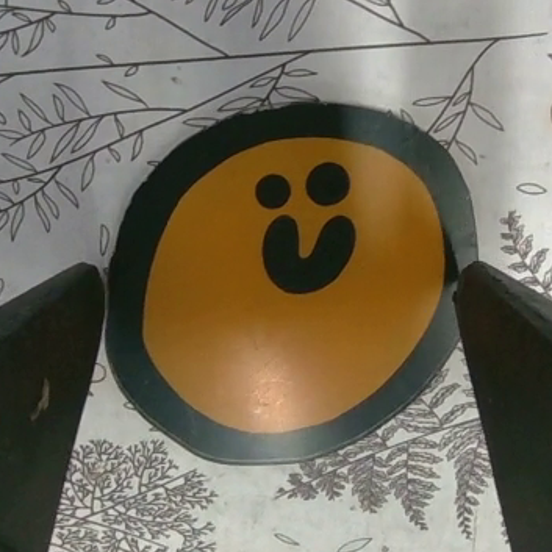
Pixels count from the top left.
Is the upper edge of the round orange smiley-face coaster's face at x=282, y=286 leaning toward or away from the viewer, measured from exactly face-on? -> toward
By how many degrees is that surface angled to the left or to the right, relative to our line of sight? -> 5 degrees right
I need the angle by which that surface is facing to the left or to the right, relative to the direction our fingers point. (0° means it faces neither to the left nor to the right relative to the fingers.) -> 6 degrees right
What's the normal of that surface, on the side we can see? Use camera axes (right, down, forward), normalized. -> x=0.07, y=0.36, z=-0.93
